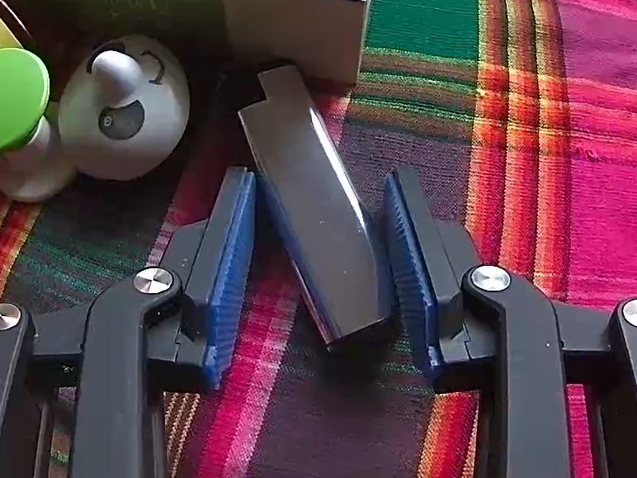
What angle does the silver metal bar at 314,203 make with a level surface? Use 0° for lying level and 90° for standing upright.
0 deg
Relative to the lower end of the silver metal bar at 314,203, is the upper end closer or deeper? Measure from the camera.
deeper
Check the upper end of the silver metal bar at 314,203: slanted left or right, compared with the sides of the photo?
left
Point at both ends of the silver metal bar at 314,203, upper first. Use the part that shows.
267,70 and 364,334
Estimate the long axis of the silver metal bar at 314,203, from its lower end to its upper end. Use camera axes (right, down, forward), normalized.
(-0.32, -0.90, 0.29)
